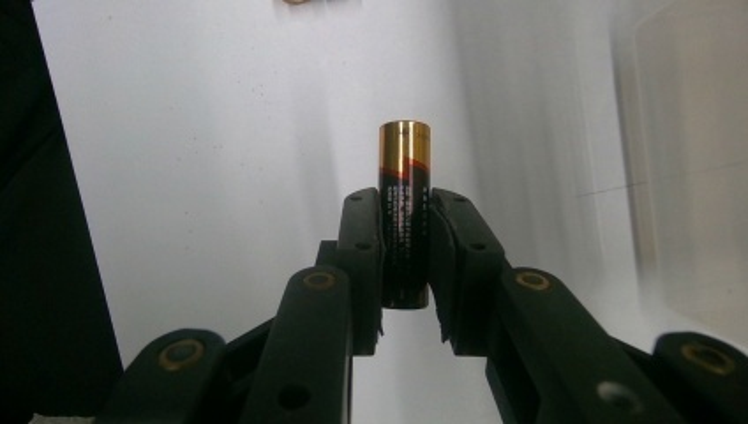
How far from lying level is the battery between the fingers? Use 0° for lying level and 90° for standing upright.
9 degrees
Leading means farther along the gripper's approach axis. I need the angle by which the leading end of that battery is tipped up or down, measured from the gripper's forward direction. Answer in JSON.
{"direction": "up", "degrees": 67}
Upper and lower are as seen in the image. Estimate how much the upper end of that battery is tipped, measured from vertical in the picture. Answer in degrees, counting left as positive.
-1
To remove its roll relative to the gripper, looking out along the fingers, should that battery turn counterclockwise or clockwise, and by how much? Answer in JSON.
{"turn": "counterclockwise", "degrees": 1}
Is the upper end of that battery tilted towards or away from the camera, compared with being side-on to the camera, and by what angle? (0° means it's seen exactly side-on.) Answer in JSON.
{"direction": "away", "degrees": 5}
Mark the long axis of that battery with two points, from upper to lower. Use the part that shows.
column 407, row 120 and column 405, row 308
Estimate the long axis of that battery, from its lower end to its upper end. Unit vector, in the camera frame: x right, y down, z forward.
[0.02, -1.00, 0.09]
